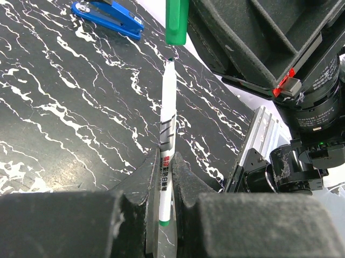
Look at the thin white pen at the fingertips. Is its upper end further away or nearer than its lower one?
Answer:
nearer
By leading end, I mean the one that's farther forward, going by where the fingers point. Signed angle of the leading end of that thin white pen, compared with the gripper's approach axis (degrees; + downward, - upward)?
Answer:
-65
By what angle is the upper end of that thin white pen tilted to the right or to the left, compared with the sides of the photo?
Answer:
2 degrees to the right
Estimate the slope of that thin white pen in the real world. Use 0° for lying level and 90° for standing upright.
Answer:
48 degrees
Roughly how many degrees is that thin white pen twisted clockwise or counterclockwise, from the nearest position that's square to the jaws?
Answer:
2 degrees clockwise
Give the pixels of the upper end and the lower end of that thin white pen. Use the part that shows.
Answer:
column 171, row 58 and column 164, row 226
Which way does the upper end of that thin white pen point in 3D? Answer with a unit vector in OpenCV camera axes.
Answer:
x=0.04, y=-0.91, z=-0.41
